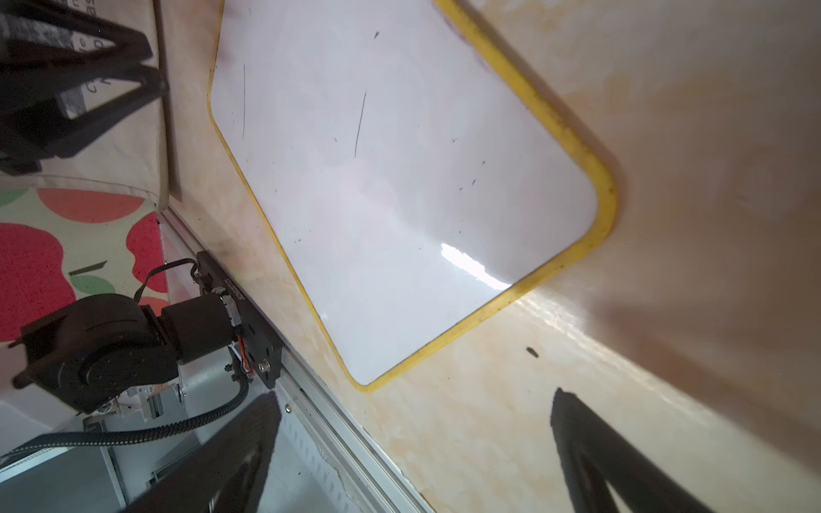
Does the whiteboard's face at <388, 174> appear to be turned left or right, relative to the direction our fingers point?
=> Left
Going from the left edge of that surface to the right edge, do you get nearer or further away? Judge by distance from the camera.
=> Nearer
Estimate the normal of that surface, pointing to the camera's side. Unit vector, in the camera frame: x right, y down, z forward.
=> (-0.60, 0.23, -0.77)
